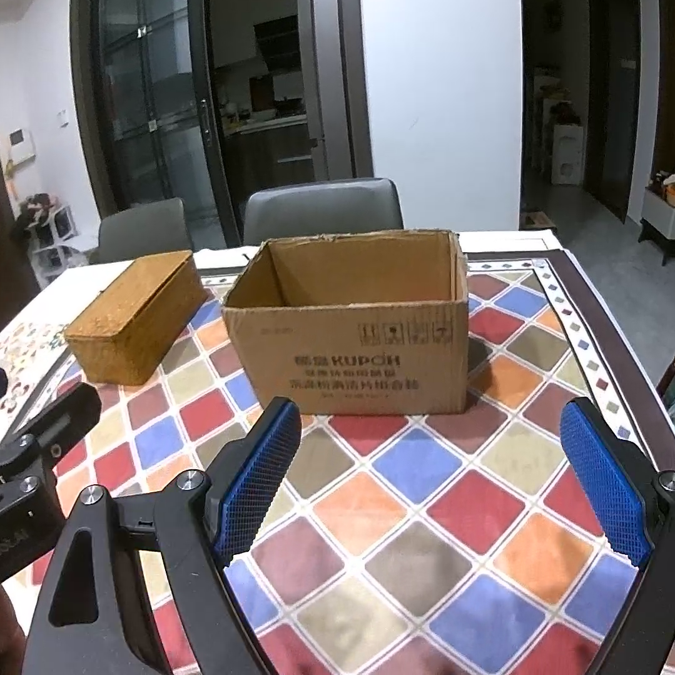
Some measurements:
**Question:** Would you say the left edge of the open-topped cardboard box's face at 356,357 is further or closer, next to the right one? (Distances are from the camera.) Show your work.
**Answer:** Normal (right, down, forward): [-0.18, 0.65, -0.74]
Result: further

